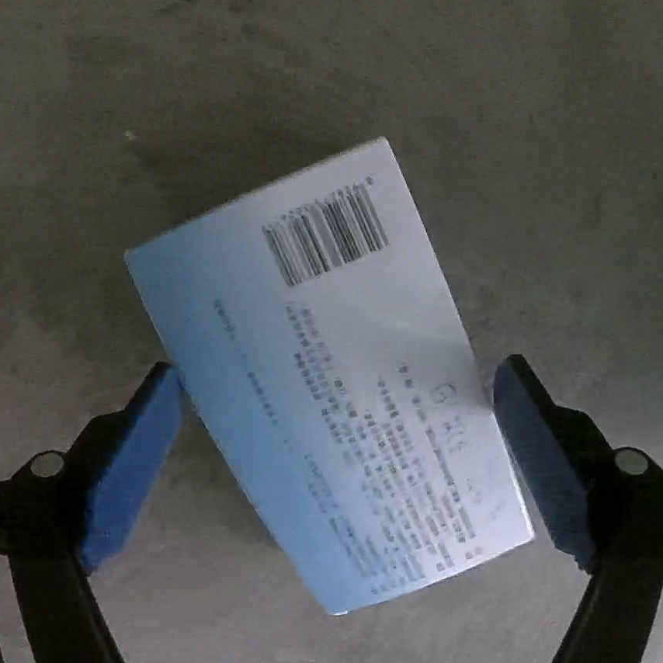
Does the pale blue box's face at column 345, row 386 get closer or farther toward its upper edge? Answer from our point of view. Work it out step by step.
Normal (right, down, forward): (-0.02, 0.23, -0.97)
Result: closer

